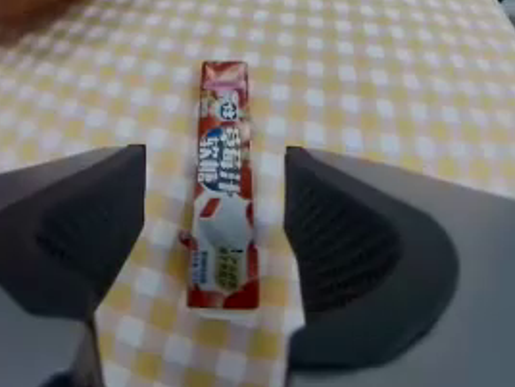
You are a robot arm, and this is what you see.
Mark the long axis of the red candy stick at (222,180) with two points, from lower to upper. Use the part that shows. (223,311) and (221,62)
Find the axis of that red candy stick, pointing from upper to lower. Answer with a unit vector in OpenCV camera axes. [0.07, 0.96, -0.28]
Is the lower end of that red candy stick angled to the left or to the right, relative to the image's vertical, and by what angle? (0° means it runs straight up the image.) 0°.
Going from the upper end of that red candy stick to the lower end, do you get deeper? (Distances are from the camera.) No.
